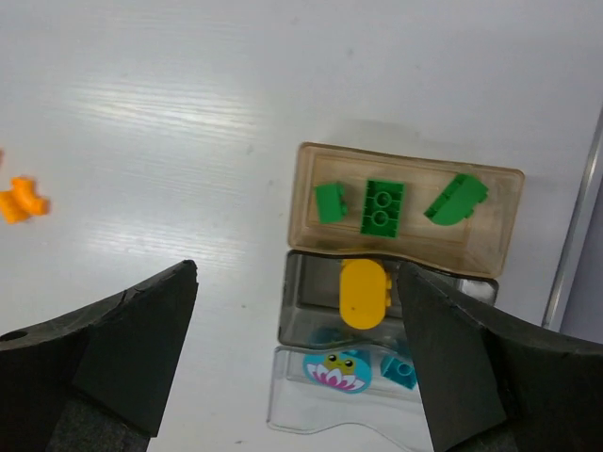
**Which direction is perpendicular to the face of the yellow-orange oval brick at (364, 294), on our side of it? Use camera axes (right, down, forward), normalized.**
x=-0.11, y=0.19, z=-0.97

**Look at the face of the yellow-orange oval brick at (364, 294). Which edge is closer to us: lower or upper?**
upper

